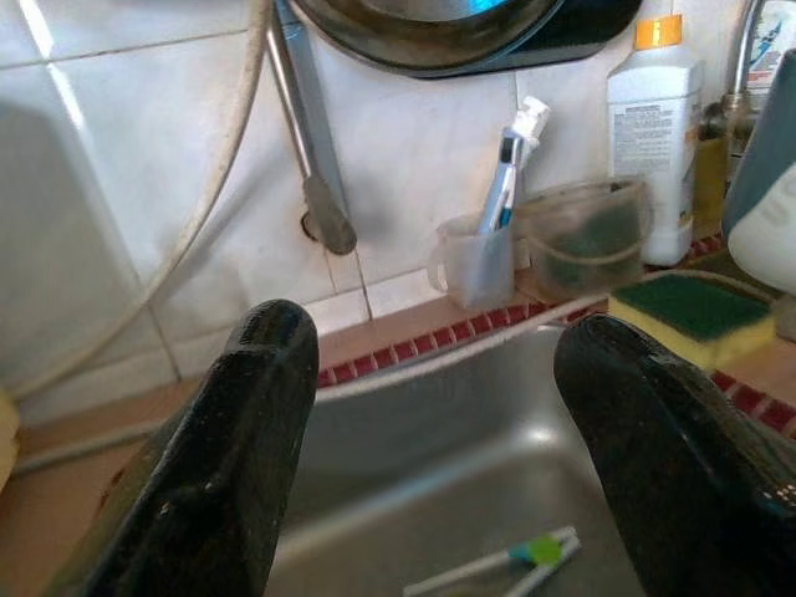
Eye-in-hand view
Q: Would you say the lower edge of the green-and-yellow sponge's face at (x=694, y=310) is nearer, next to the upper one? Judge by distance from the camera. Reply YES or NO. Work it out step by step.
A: Normal (right, down, forward): (-0.16, -0.87, -0.47)
Result: YES
